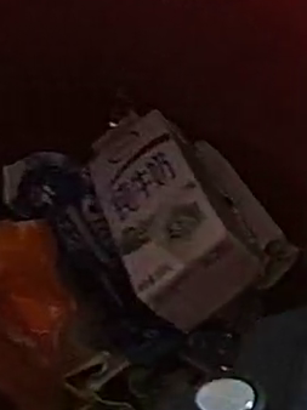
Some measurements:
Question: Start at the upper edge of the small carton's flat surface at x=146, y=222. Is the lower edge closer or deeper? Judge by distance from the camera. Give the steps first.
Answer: Normal (right, down, forward): x=-0.57, y=-0.53, z=-0.63
Result: Closer

